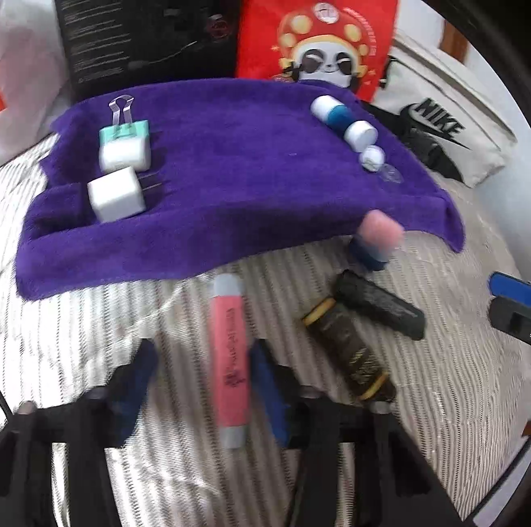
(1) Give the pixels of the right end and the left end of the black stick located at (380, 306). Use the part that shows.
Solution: (426, 333) and (332, 280)
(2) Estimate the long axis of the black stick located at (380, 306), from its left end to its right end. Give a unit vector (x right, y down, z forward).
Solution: x=0.91, y=0.41, z=0.00
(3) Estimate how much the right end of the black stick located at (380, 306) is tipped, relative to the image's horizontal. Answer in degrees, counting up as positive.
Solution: -29
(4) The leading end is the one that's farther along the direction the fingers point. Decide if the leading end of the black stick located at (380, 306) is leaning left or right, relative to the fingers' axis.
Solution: Left
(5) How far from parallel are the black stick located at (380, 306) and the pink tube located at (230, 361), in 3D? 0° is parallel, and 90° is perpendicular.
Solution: 61 deg
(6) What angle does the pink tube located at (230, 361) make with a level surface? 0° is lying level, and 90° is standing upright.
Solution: 5 deg
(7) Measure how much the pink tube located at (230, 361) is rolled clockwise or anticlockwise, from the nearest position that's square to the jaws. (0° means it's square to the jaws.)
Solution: 2 deg anticlockwise
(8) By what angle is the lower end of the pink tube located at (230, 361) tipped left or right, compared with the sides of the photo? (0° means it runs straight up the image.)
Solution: 2 deg right
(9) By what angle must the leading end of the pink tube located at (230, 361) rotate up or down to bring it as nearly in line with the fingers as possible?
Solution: Turn it 55 deg down
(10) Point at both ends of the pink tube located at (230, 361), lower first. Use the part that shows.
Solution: (232, 448) and (226, 273)
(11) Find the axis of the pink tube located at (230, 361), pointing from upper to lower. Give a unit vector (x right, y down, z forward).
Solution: x=0.11, y=0.92, z=-0.38
